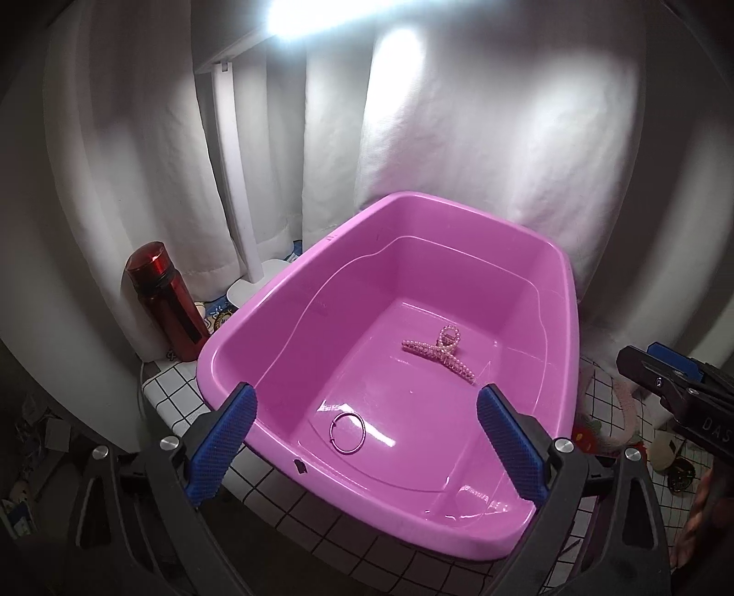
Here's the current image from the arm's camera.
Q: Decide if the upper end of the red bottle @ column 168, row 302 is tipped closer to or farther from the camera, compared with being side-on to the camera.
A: closer
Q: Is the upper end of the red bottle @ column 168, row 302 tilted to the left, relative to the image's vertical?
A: yes
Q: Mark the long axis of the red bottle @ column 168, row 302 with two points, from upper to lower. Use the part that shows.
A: column 142, row 246 and column 199, row 356
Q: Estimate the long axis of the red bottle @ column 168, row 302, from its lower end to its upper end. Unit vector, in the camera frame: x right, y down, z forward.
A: [-0.05, -0.78, -0.62]
